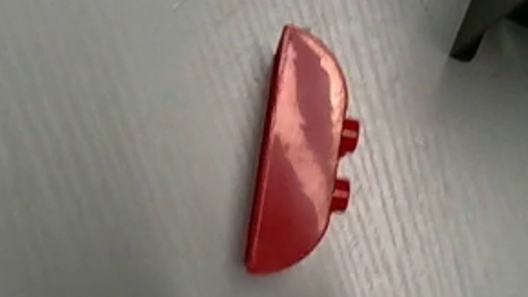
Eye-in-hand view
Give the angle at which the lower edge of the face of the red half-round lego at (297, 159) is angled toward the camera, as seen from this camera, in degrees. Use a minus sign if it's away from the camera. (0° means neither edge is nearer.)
3

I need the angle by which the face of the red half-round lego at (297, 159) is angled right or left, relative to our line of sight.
right by 5°

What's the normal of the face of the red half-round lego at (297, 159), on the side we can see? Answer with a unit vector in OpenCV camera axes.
(0.04, -0.08, -1.00)

